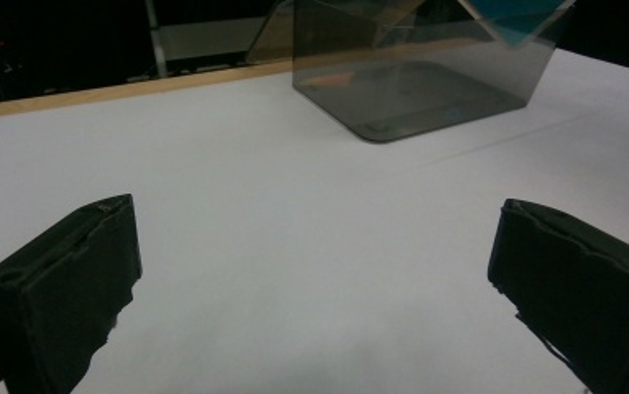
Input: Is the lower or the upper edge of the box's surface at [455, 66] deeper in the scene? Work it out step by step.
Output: Normal (right, down, forward): [0.49, 0.59, -0.65]
Result: lower
